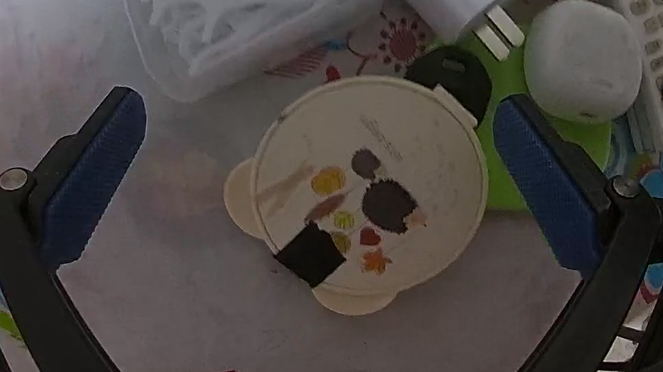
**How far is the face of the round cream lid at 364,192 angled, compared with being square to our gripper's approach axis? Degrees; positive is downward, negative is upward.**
-35

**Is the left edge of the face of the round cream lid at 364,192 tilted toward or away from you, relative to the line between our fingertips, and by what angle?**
away by 3°

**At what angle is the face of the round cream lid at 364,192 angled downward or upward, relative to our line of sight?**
down by 11°

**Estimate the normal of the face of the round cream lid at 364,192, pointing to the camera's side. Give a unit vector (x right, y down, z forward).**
x=0.01, y=0.17, z=-0.98

